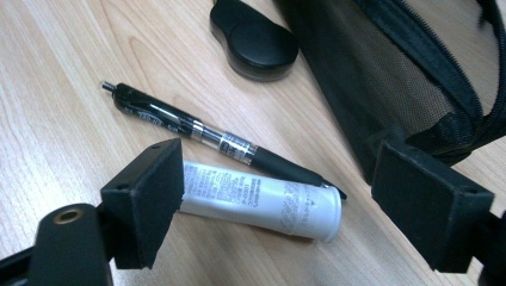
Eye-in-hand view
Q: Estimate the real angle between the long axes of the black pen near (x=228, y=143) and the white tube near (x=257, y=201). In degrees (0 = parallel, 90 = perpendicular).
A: 12 degrees
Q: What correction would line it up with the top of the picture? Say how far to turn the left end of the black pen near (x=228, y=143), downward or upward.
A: turn it downward by 24 degrees
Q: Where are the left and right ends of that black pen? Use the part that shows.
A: (x=99, y=87) and (x=347, y=195)
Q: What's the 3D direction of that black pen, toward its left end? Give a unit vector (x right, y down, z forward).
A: x=-0.92, y=-0.40, z=0.04
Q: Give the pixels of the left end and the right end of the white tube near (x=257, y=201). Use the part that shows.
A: (x=178, y=184) and (x=340, y=219)
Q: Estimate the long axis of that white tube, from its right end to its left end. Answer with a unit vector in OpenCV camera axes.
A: x=-0.98, y=-0.20, z=0.06
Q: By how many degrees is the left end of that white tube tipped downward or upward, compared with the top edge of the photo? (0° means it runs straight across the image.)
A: upward by 12 degrees
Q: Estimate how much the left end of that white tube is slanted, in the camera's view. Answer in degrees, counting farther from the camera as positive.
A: 0
